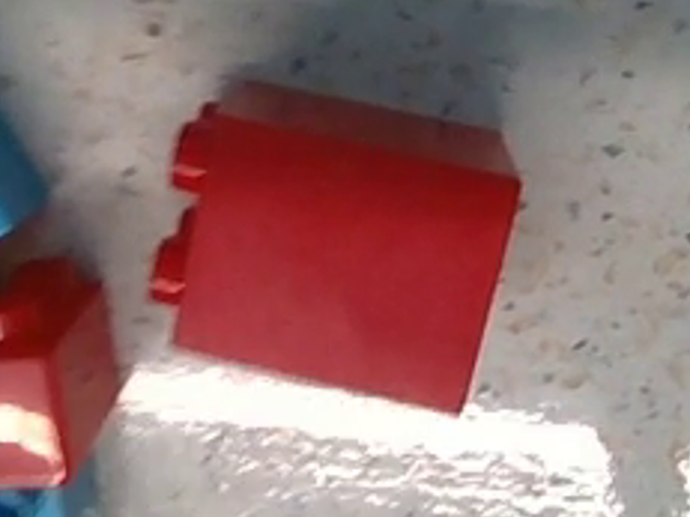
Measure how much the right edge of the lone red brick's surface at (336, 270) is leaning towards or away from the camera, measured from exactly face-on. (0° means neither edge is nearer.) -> towards by 4 degrees
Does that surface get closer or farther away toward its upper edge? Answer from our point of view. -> closer
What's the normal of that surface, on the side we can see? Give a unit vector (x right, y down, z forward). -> (-0.06, 0.29, -0.96)
